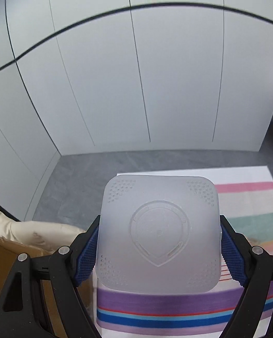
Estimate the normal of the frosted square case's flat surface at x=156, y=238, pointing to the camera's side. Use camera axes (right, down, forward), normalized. x=-0.14, y=-0.42, z=-0.89
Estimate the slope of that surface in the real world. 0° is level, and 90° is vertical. 16 deg.
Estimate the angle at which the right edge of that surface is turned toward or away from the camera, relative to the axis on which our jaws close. Toward by 1 deg.
